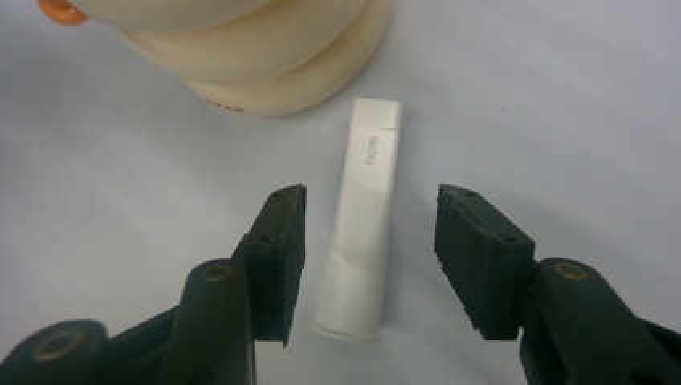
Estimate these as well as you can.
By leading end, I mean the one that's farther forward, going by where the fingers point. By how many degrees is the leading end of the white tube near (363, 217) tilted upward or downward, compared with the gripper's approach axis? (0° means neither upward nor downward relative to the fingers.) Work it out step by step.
Ends: upper (380, 100); lower (345, 339)
Axis, lower to upper (right, down, forward): [0.15, -0.98, 0.13]
Fingers: [-0.01, -0.30, 0.95]
Result: Up by 65°.

